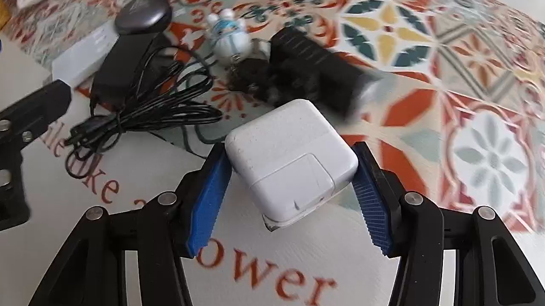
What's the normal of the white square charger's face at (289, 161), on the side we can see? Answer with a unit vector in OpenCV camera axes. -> x=-0.01, y=-0.40, z=-0.92
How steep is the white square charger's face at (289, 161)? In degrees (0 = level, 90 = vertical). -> 3°
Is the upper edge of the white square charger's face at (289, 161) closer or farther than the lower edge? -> farther
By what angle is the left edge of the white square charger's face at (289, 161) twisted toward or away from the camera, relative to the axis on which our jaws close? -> 2° toward
